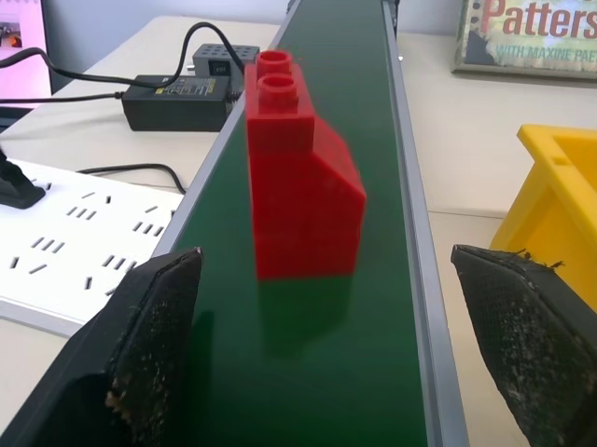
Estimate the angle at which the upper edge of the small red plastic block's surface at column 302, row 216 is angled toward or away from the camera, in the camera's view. 37° toward the camera
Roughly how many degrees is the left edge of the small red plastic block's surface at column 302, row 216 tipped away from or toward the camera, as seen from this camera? 5° toward the camera
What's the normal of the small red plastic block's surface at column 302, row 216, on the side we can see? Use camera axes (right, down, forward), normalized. x=0.06, y=0.61, z=-0.79
